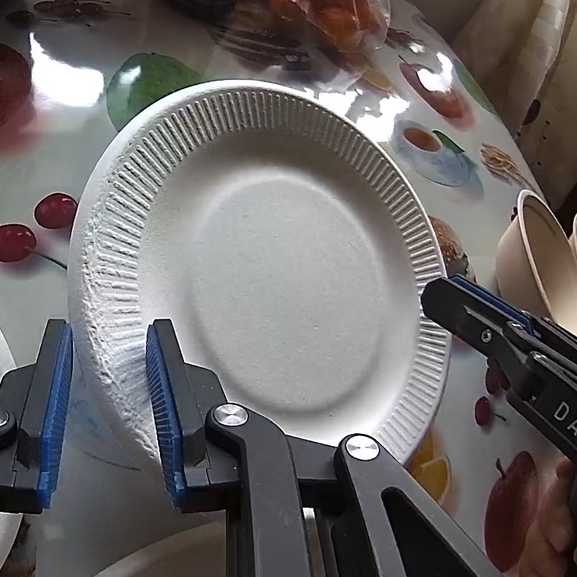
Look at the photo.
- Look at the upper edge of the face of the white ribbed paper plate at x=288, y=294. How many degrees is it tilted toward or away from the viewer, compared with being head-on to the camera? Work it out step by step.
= Normal (right, down, forward): x=0.56, y=-0.26, z=-0.78
Result: Away by 18°
